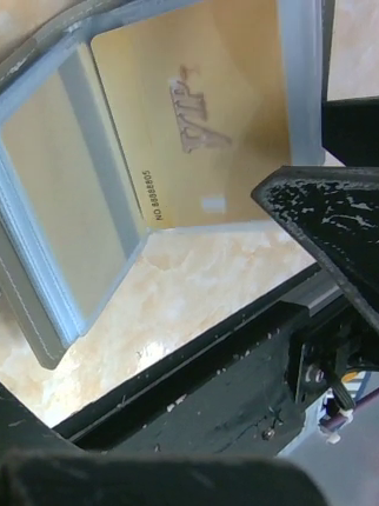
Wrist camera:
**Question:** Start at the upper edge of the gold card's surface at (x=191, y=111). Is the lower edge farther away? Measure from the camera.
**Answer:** yes

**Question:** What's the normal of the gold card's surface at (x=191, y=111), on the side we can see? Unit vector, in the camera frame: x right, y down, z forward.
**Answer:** (-0.14, 0.59, -0.80)

